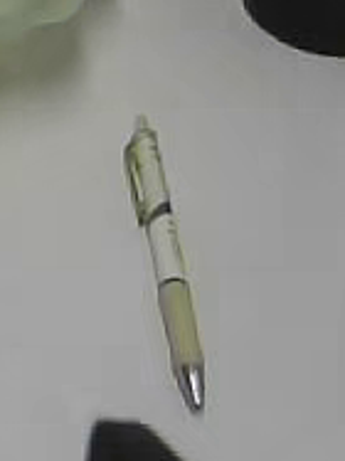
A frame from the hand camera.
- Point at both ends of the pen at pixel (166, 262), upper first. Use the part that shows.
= (133, 118) and (200, 410)
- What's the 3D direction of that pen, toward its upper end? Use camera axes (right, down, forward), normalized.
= (-0.17, -0.77, 0.61)
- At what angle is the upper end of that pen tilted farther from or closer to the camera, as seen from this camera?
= Farther from the camera by 37°.
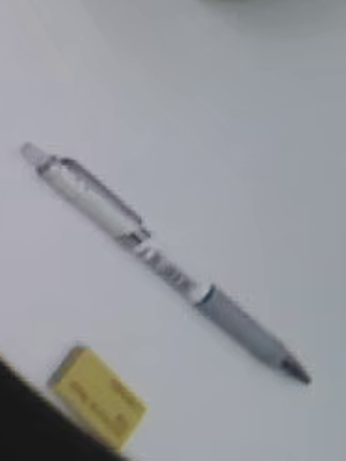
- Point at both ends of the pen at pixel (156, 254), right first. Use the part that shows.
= (306, 385) and (27, 141)
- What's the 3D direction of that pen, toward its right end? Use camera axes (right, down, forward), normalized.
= (0.69, 0.64, 0.33)
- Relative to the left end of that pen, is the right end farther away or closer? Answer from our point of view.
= Farther away.
